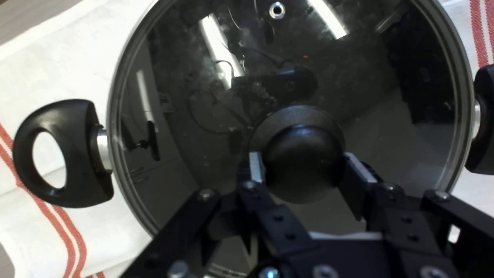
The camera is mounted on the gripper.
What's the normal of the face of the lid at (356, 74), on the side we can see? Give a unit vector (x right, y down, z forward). [0.08, 0.28, -0.96]
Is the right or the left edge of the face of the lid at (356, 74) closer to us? the left edge
